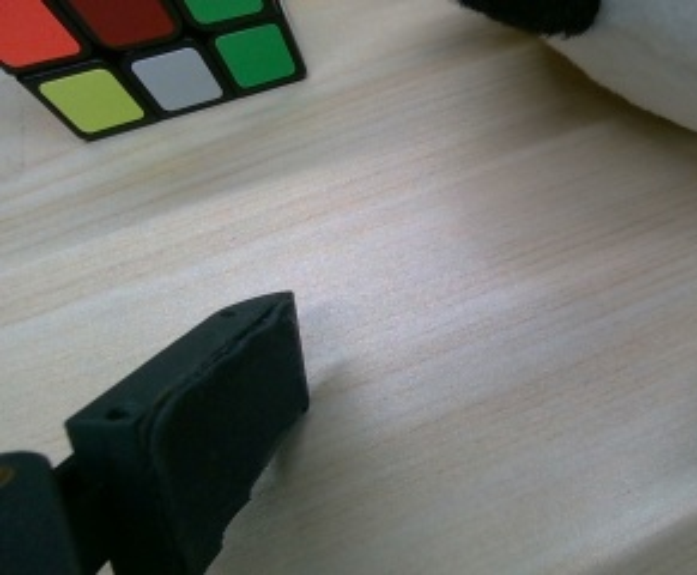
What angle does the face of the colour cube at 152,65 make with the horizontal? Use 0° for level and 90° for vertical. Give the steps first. Normal (right, down, forward): x=0.26, y=0.82, z=-0.51
Up: x=-0.26, y=-0.44, z=-0.86
Result: 90°
